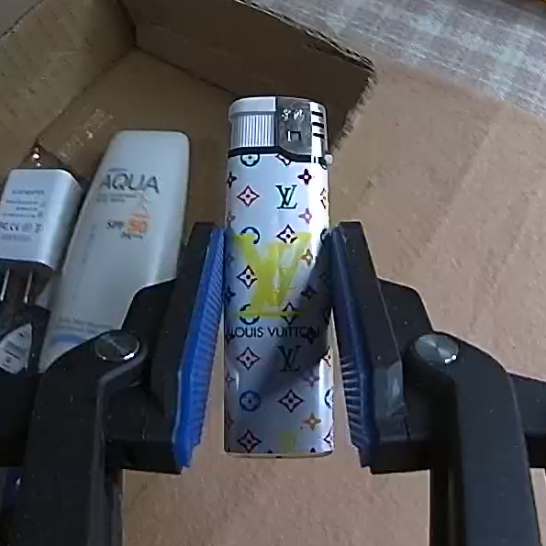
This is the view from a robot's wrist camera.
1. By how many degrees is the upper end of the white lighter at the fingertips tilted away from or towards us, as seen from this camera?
0°
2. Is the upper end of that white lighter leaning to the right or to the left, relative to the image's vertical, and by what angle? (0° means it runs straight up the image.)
0°
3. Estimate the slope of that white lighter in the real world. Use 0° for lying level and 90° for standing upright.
21°
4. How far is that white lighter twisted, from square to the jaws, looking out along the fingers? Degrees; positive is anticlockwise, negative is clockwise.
0
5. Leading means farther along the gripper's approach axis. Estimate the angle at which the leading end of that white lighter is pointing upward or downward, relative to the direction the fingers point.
upward by 57°
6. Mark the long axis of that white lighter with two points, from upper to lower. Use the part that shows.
(277, 96) and (277, 458)
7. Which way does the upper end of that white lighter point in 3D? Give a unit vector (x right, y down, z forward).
(0.00, -1.00, 0.01)
